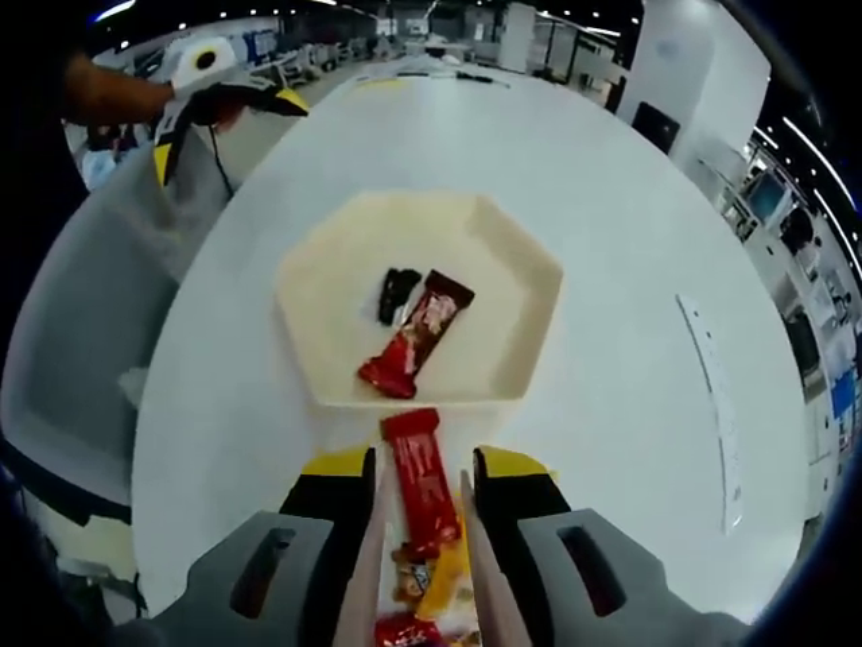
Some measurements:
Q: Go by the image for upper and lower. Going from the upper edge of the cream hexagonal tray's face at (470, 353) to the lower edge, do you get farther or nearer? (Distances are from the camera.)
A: Nearer
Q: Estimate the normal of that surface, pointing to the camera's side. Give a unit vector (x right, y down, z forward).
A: (0.06, -0.52, -0.85)
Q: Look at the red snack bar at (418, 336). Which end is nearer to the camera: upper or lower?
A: Lower
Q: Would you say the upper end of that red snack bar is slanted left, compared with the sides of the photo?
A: Nope
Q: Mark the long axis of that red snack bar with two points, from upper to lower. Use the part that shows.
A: (455, 279) and (381, 393)
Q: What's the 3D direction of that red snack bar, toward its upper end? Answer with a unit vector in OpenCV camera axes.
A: (0.48, -0.75, 0.46)
